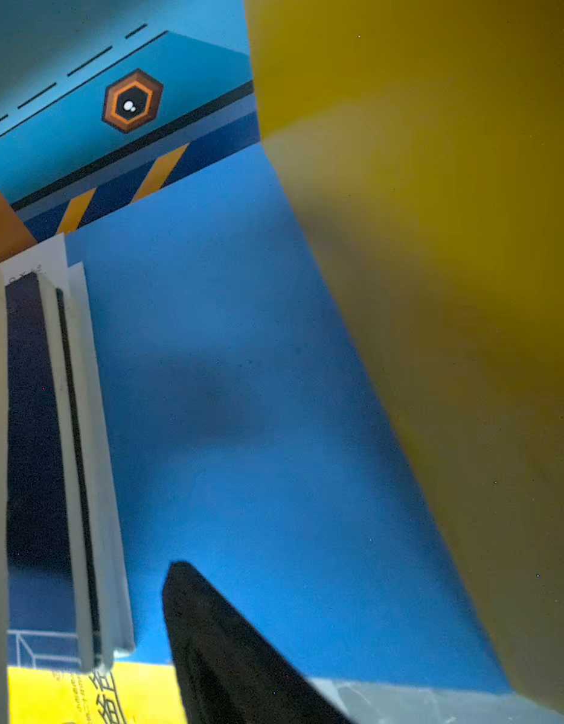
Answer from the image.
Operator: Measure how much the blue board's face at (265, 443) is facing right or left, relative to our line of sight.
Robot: 4 degrees left
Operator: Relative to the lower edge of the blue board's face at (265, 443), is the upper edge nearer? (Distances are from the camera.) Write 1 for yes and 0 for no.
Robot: 0
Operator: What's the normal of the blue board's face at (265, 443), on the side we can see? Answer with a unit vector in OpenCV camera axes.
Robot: [-0.06, -0.39, -0.92]
